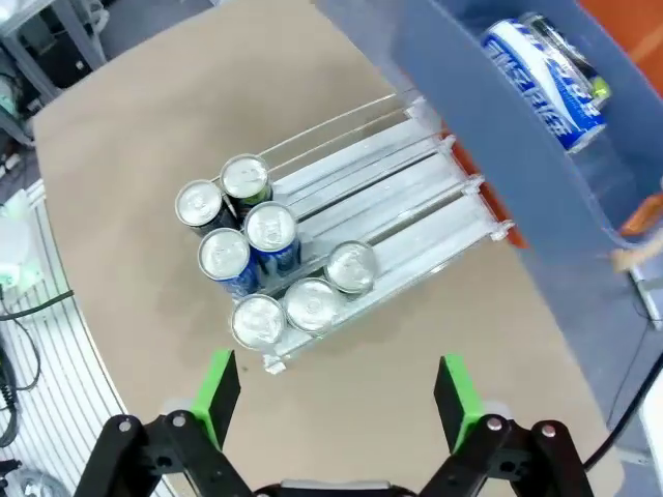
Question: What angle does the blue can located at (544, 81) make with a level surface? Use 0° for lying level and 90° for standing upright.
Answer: 2°

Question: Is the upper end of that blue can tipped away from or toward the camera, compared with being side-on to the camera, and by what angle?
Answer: 15° away

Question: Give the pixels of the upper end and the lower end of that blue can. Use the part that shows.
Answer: (491, 26) and (591, 140)

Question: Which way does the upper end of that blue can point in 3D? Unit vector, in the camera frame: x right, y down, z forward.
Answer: [-0.50, -0.84, 0.22]

